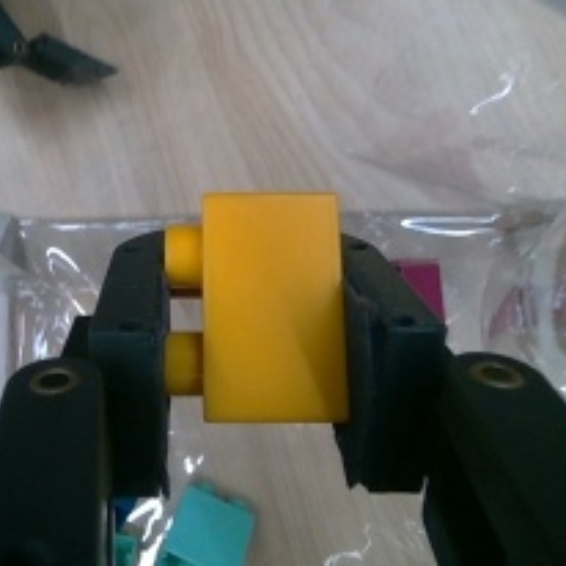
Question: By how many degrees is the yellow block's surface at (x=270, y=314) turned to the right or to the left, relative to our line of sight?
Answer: 5° right

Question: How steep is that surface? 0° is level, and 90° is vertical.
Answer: 4°

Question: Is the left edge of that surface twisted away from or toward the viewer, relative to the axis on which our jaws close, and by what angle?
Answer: 3° away

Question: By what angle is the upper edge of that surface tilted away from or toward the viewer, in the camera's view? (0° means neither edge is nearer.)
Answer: 5° away

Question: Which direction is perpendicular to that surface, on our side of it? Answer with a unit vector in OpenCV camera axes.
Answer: x=0.10, y=-0.14, z=-0.98

